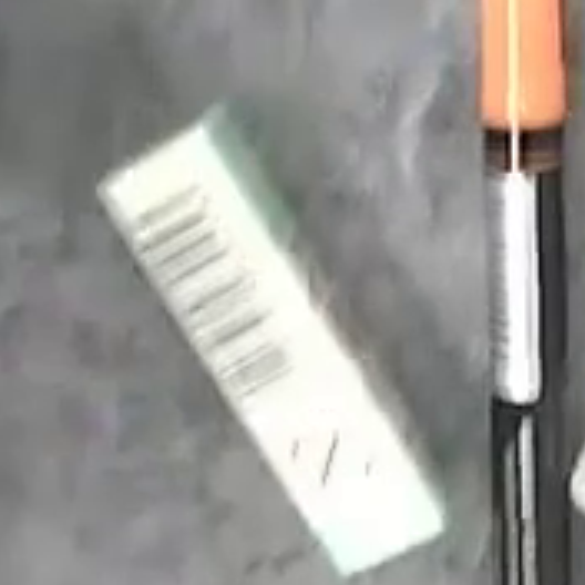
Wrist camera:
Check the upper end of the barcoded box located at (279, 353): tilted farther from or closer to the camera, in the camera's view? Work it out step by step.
Ends: upper (154, 140); lower (398, 557)
Axis, lower to upper (right, down, forward): (-0.49, -0.86, -0.16)
Result: Closer to the camera.
